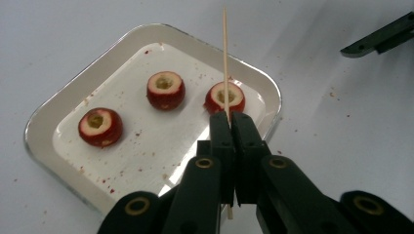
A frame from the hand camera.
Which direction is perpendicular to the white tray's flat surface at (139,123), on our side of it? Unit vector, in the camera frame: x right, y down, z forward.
(0.02, -0.46, -0.89)
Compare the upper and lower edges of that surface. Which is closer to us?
Lower.
